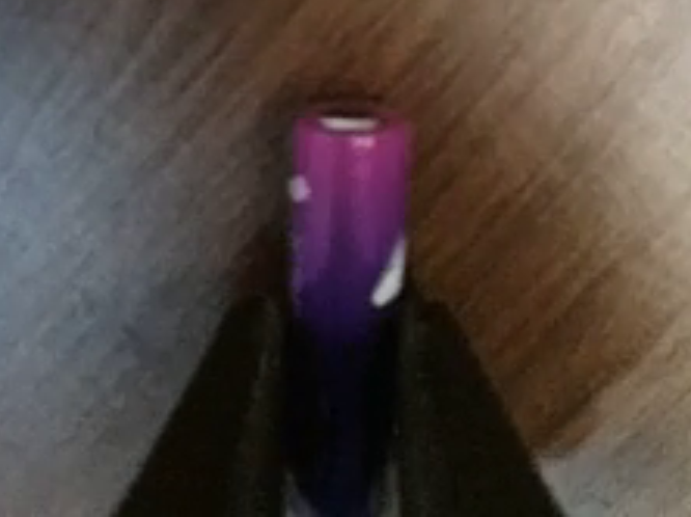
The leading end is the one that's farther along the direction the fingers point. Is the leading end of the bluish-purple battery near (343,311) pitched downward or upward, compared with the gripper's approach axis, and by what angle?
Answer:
Up by 66 degrees.
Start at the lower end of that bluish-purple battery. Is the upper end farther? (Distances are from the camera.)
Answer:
No.
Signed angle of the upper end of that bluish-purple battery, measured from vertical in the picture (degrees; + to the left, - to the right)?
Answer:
-3
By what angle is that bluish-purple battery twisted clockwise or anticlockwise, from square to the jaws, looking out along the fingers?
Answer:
Clockwise by 2 degrees.
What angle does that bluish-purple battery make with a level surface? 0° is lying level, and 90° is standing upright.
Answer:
0 degrees.
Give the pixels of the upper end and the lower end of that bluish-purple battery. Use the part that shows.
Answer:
(352,106) and (332,516)
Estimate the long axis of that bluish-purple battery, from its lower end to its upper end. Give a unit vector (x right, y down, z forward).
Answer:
[0.04, -0.91, -0.42]
